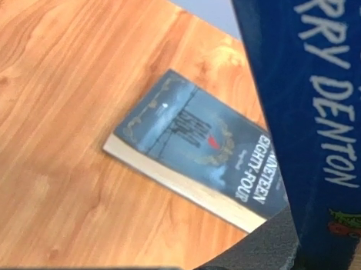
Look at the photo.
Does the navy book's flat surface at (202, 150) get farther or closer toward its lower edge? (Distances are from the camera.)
closer
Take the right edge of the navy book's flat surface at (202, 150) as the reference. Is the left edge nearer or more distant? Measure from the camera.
nearer
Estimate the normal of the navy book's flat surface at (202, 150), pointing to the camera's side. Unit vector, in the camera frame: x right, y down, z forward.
x=0.42, y=-0.63, z=-0.65
